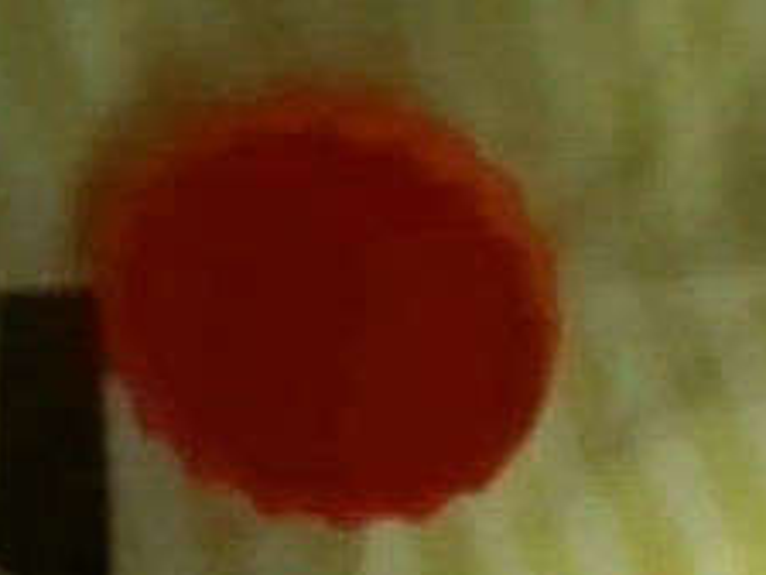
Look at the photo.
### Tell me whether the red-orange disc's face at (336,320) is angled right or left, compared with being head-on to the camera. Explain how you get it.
Normal (right, down, forward): [0.16, 0.43, -0.89]
Result: right

